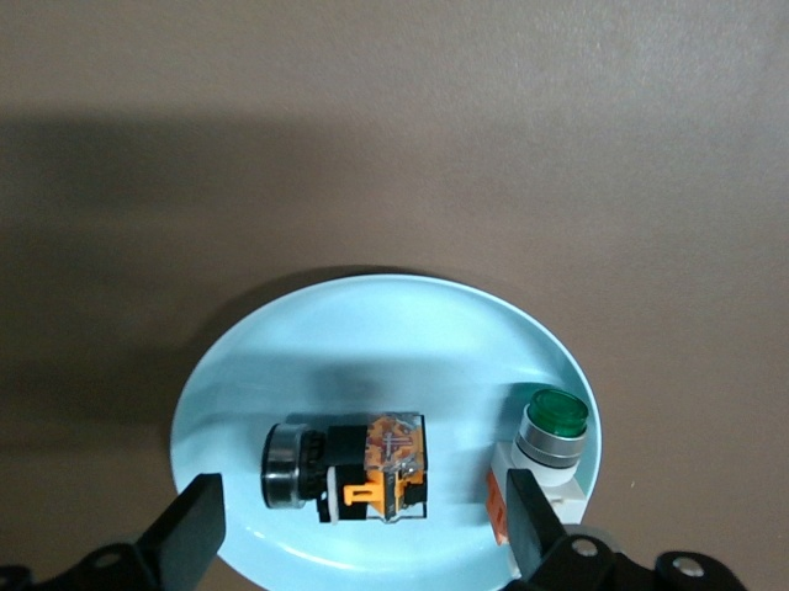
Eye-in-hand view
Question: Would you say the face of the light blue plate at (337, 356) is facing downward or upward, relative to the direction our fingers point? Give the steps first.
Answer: Normal (right, down, forward): (0.04, 0.36, -0.93)
Fingers: (0.01, -0.08, 1.00)
Result: downward

